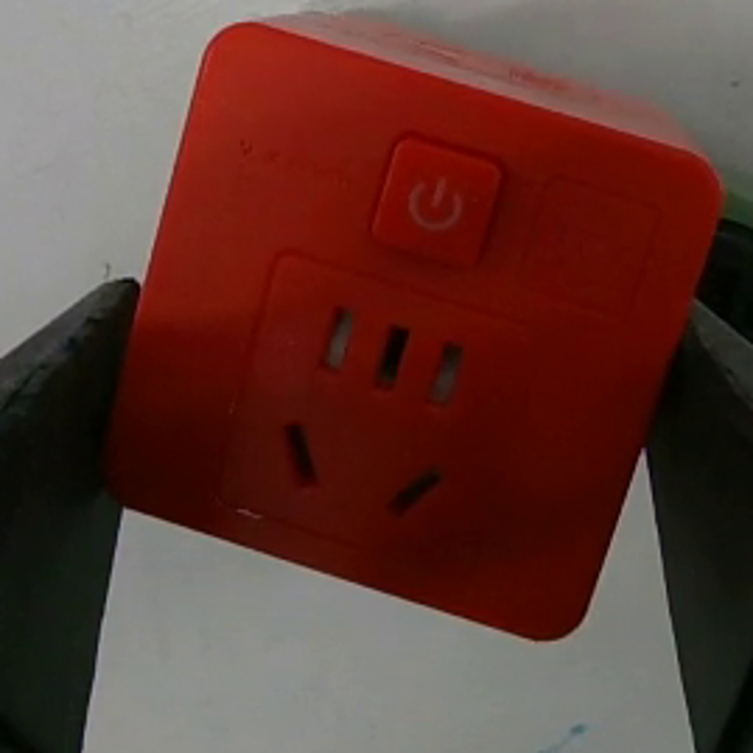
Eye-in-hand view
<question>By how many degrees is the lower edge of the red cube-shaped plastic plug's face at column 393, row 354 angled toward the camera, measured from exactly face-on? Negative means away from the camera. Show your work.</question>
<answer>Normal (right, down, forward): x=-0.12, y=0.27, z=-0.95
Result: -15</answer>
